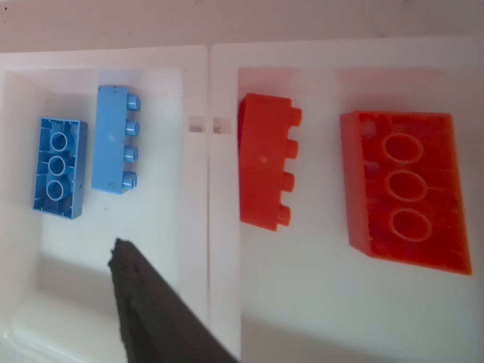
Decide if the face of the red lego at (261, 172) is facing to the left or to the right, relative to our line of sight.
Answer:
right
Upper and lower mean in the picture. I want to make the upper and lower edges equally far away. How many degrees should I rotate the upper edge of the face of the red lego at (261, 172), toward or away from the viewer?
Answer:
turn it away from the viewer by 3°
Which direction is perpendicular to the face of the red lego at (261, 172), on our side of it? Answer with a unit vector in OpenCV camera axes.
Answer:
[0.15, 0.08, -0.99]
